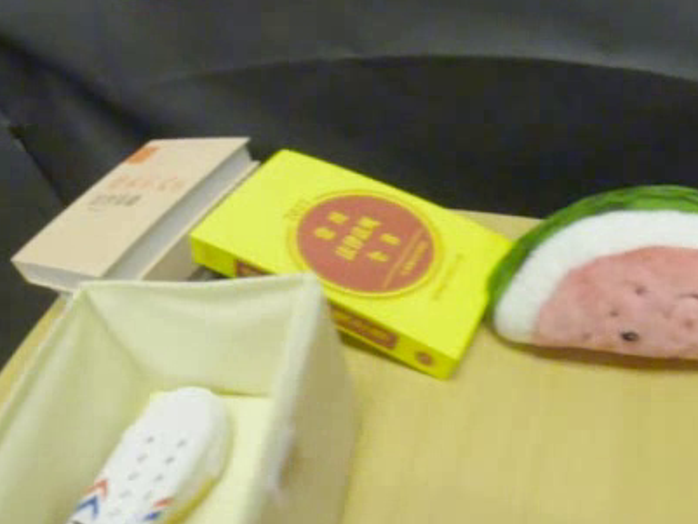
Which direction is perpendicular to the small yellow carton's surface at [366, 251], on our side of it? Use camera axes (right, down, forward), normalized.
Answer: [0.11, -0.64, -0.76]
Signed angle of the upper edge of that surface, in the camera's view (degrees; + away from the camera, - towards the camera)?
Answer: 41
